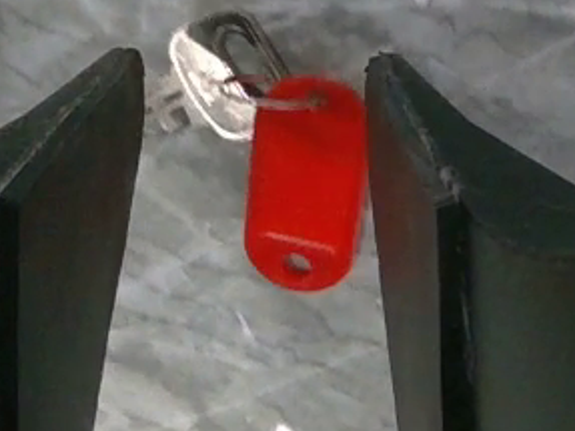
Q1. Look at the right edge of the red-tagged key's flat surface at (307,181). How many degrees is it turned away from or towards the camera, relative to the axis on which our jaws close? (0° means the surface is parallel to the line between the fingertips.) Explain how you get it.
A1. Normal (right, down, forward): [-0.21, 0.46, -0.86]
Line between the fingertips: [1.00, 0.00, -0.01]
Result: towards the camera by 12°

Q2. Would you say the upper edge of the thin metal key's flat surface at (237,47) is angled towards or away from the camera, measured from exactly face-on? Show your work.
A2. Normal (right, down, forward): [-0.26, 0.49, -0.83]
Result: towards the camera

